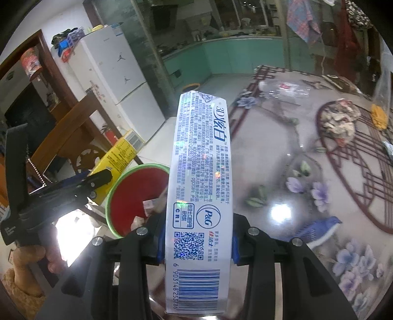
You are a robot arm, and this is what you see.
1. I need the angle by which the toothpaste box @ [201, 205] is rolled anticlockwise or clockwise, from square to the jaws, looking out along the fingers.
2 degrees clockwise
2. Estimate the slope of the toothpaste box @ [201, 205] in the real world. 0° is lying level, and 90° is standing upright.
19 degrees
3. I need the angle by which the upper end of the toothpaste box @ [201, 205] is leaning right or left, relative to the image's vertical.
2 degrees right
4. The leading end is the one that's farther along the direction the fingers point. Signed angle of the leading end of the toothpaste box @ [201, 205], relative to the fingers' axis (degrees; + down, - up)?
-57
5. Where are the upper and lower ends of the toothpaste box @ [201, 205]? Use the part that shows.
[203, 90] and [196, 316]
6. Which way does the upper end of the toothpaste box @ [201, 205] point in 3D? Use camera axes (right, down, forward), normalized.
(0.04, -0.93, 0.35)
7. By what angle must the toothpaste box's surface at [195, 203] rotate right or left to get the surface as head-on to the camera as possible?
turn it 2 degrees left
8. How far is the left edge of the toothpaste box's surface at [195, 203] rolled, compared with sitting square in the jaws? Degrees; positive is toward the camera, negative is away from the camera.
3
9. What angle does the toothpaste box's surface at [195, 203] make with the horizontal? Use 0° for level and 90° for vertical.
27 degrees
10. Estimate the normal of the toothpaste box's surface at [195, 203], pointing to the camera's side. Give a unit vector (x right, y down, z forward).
(0.05, -0.35, -0.94)
